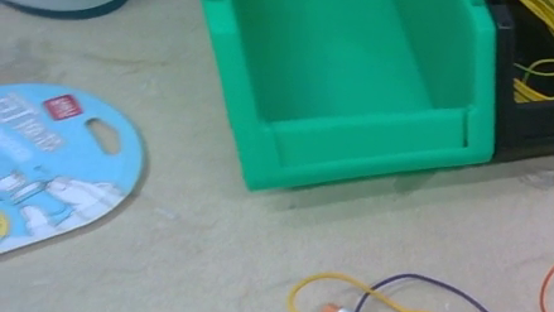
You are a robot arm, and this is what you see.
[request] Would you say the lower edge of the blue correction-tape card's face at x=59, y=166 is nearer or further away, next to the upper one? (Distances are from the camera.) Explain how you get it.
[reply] Normal (right, down, forward): [-0.04, -0.58, -0.81]
Result: nearer
